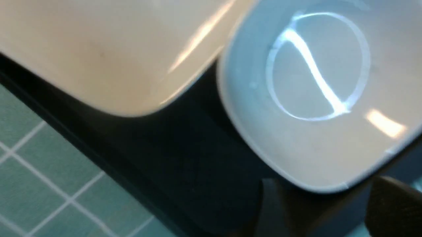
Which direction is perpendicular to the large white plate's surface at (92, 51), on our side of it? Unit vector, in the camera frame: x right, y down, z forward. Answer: x=0.18, y=0.17, z=-0.97
